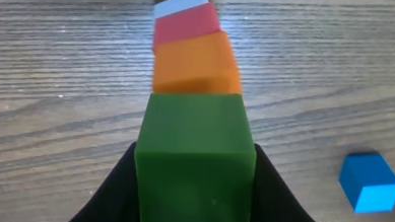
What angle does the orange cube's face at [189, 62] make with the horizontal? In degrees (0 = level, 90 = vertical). 84 deg
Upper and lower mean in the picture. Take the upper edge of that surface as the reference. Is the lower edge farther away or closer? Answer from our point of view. closer
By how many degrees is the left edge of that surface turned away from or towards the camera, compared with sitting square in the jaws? away from the camera by 13 deg
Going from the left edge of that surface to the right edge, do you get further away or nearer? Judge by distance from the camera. nearer
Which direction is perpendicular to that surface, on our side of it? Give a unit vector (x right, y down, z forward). (-0.21, -0.68, -0.70)
